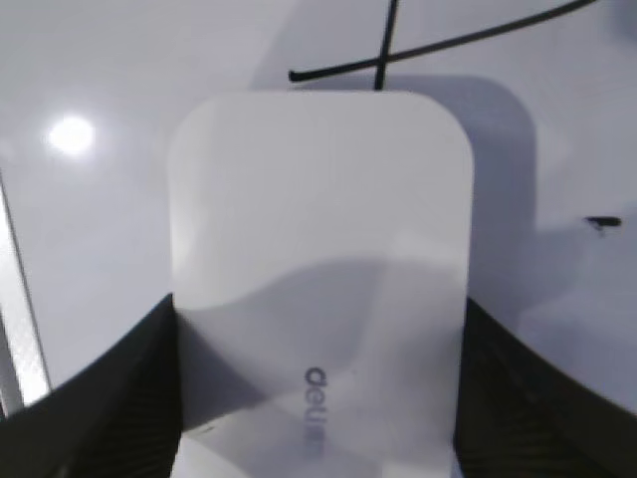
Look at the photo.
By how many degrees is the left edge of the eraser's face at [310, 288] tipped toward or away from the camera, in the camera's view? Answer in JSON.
{"direction": "away", "degrees": 3}
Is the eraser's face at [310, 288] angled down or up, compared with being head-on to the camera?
Down
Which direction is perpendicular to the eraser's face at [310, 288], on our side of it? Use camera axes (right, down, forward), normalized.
x=-0.04, y=0.17, z=-0.98
